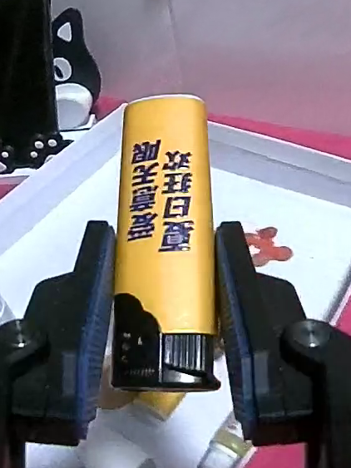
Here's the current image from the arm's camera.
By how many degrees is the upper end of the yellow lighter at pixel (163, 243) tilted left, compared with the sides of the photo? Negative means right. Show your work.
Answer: Ends: upper (166, 95); lower (159, 391)
Result: -1
